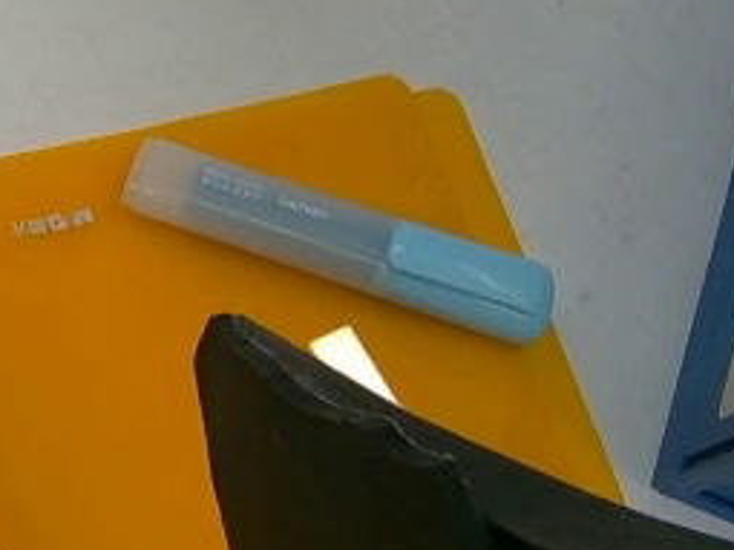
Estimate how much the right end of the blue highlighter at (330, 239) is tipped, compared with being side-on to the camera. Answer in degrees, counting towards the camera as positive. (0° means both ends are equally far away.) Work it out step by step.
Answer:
Ends: right (551, 319); left (132, 168)
Axis, left to right (right, down, forward): [0.93, 0.35, 0.08]
Result: -3
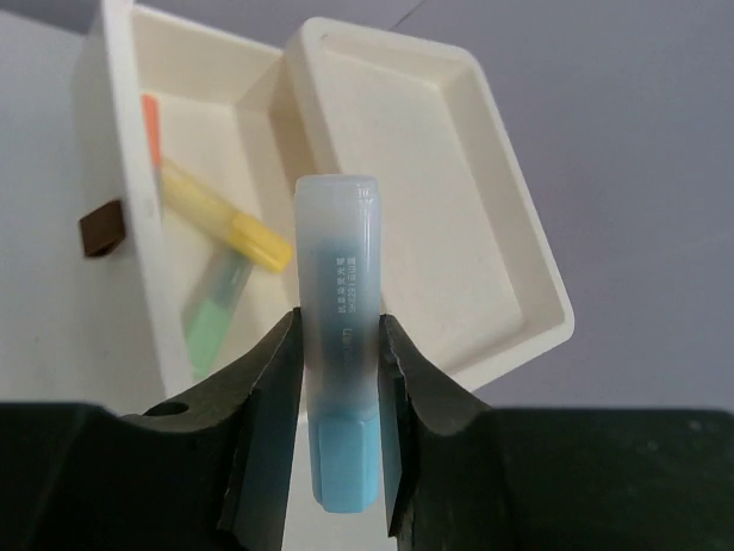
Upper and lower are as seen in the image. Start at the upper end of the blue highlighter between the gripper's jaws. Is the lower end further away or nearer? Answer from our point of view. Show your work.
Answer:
Ends: lower (346, 512); upper (338, 175)
Axis, upper to lower (right, down, forward): [0.01, 0.95, 0.31]
Result: Further away.
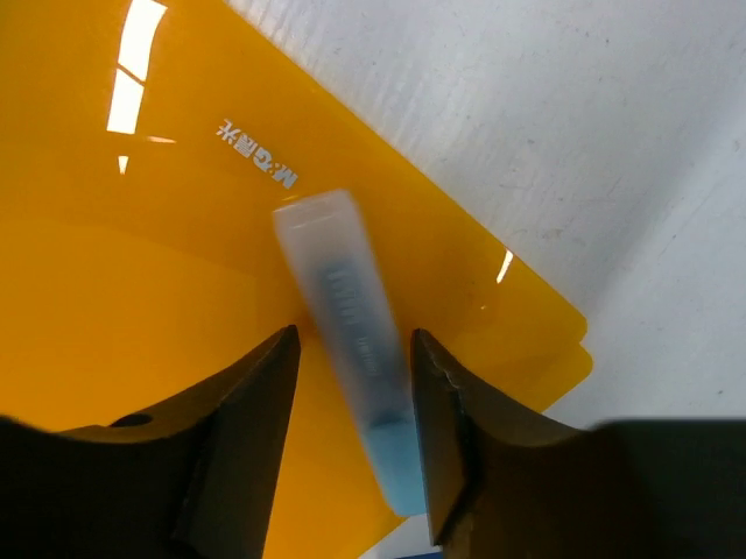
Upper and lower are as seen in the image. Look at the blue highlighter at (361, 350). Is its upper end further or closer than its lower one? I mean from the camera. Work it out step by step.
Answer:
Ends: upper (311, 196); lower (416, 515)
Axis, lower to upper (right, down, forward): [-0.28, -0.92, -0.28]
Result: Closer.
